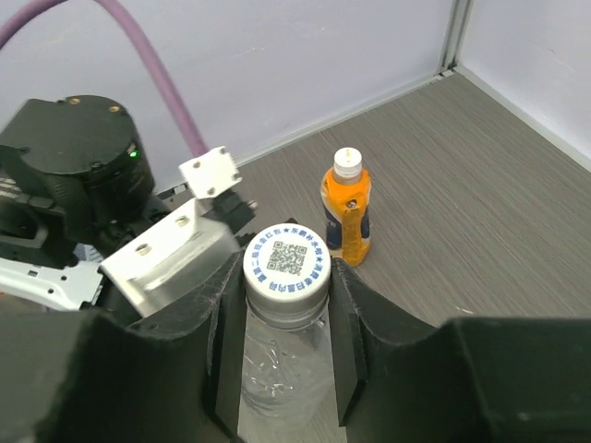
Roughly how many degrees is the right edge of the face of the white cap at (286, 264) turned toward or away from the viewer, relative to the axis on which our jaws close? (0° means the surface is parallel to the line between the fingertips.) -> 1° toward the viewer
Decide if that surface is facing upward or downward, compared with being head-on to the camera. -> upward
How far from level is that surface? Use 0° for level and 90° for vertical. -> 8°
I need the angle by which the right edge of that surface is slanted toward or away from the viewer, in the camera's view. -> 2° toward the viewer
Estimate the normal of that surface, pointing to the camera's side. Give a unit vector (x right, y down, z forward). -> (-0.01, -0.53, -0.85)
